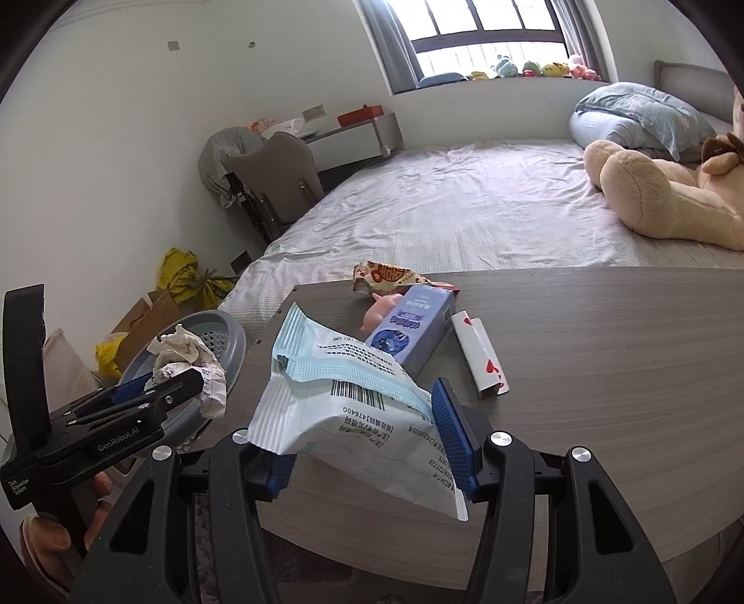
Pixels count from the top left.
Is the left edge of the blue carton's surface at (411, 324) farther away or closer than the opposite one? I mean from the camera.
farther away
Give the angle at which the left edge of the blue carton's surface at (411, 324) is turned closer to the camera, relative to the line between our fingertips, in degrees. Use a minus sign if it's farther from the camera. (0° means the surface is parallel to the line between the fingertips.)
-17
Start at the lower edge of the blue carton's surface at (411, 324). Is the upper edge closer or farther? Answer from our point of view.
farther
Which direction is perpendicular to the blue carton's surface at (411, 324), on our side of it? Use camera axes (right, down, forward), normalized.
[-0.29, -0.76, -0.59]
